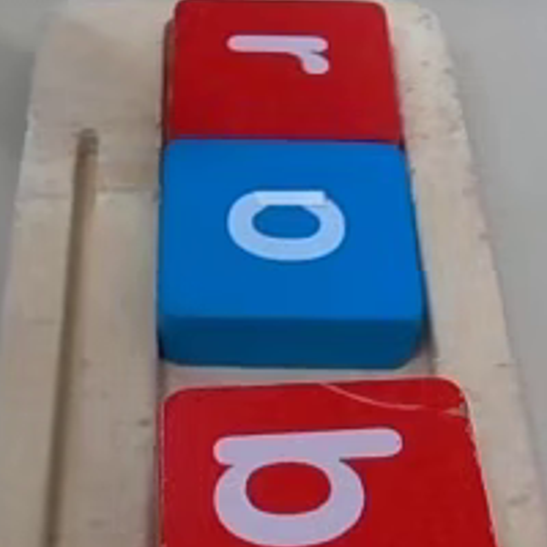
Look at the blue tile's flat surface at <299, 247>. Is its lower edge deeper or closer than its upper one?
Closer
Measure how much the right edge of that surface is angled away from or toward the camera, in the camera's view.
Away by 7°
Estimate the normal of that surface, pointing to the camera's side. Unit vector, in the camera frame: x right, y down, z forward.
[0.07, -0.68, -0.73]
